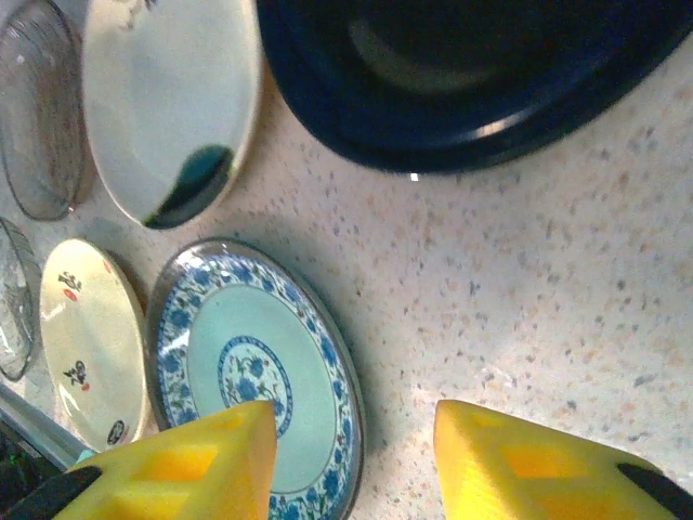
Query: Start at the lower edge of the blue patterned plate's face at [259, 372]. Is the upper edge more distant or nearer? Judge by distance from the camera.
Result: Nearer.
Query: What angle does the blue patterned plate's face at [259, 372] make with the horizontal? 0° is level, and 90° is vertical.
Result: 0 degrees.
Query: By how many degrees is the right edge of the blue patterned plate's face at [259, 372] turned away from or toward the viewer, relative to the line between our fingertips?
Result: 34 degrees toward the viewer.
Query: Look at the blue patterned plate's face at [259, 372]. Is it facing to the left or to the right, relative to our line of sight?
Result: To the left.
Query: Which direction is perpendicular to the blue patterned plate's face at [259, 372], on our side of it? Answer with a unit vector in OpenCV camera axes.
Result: (-0.57, 0.10, -0.81)
